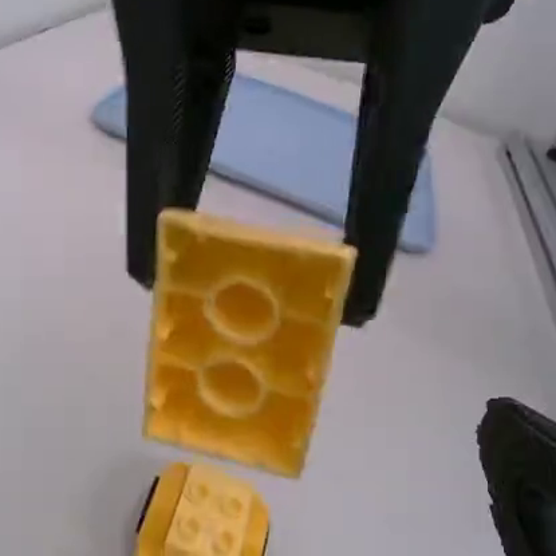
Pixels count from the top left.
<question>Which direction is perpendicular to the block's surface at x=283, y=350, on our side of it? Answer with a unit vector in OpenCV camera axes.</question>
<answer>x=-0.10, y=0.46, z=-0.88</answer>
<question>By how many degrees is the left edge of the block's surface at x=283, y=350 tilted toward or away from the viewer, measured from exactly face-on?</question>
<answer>7 degrees away.</answer>
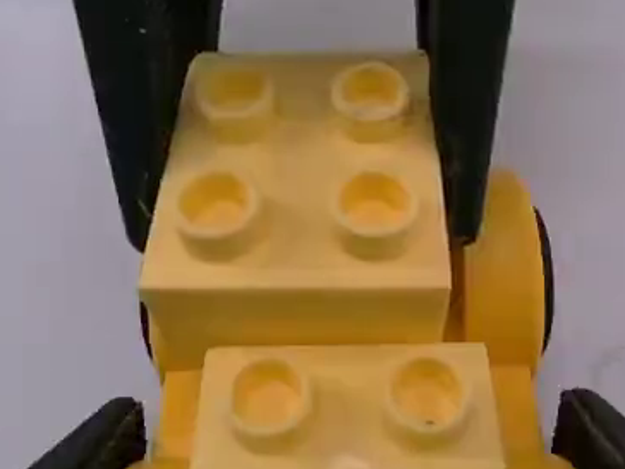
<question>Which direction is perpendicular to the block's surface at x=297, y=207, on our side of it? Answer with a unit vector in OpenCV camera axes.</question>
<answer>x=-0.05, y=-0.52, z=-0.85</answer>
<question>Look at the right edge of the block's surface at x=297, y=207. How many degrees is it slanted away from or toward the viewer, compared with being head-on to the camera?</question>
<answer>4 degrees toward.</answer>
